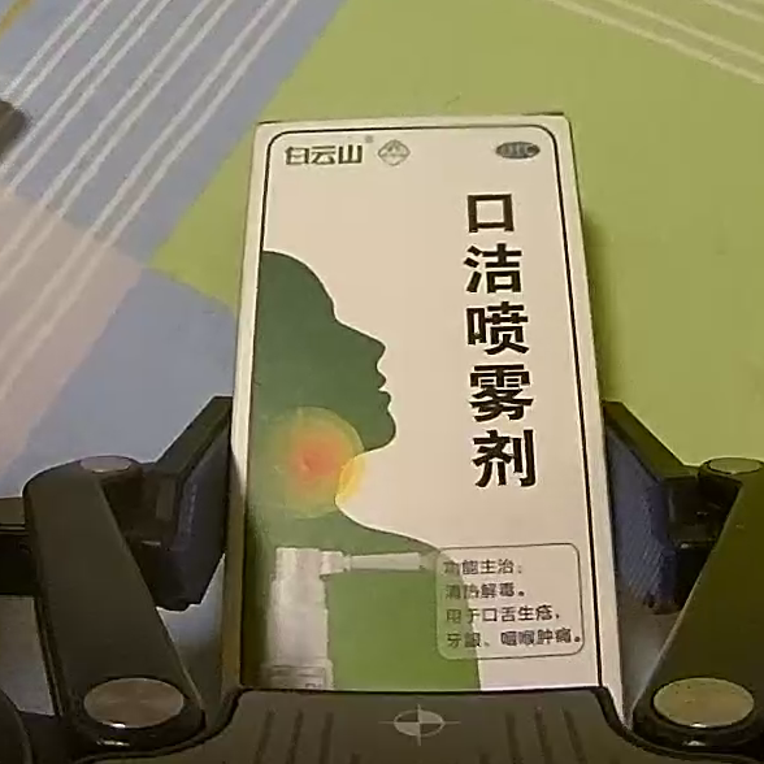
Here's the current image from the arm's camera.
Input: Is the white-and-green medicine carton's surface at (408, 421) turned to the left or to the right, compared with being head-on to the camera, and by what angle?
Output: to the left by 3 degrees
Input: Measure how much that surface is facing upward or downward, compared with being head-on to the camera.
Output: upward by 18 degrees
